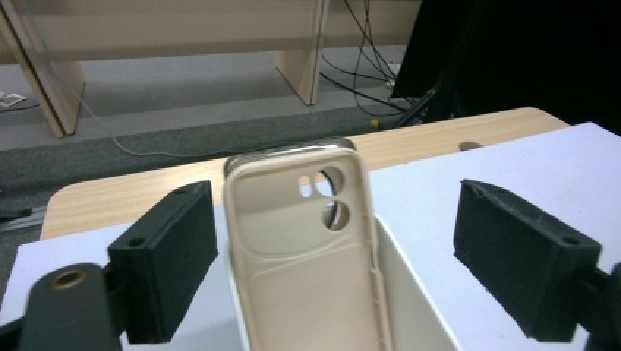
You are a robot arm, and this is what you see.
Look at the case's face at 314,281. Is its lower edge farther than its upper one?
Yep.
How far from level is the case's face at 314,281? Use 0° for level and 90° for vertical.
54°.
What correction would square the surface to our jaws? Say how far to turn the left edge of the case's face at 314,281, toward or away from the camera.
Turn it 18° away from the camera.
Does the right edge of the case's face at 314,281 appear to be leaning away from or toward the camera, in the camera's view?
Away.
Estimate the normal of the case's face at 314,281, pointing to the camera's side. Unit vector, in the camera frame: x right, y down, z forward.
(0.31, 0.09, -0.95)
